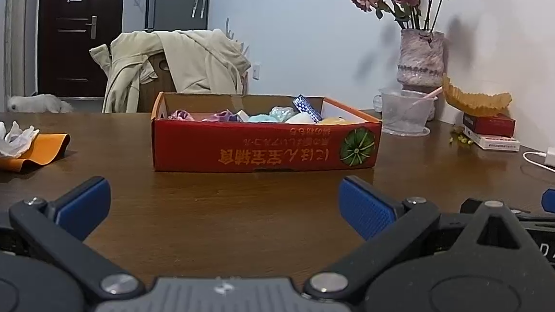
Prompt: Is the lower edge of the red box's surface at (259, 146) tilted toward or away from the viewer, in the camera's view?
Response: Away from the viewer

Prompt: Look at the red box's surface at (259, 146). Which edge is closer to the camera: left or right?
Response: The left edge

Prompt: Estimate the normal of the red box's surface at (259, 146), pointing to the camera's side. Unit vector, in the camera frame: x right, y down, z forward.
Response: x=0.26, y=0.36, z=-0.90

